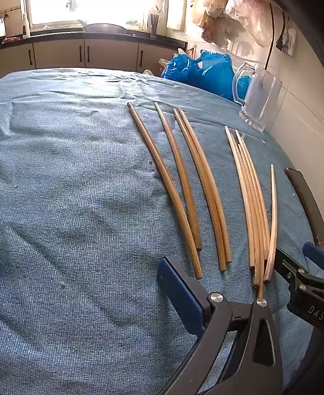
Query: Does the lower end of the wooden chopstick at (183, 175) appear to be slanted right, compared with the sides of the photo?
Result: yes
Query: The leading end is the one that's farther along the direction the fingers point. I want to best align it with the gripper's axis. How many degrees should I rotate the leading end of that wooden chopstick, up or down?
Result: turn it 40 degrees down
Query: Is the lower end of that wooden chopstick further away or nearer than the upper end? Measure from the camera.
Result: nearer
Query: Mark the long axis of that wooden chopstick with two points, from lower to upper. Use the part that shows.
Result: (198, 251) and (156, 101)
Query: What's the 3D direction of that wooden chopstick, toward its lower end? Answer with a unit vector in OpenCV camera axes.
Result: x=0.11, y=0.79, z=-0.60
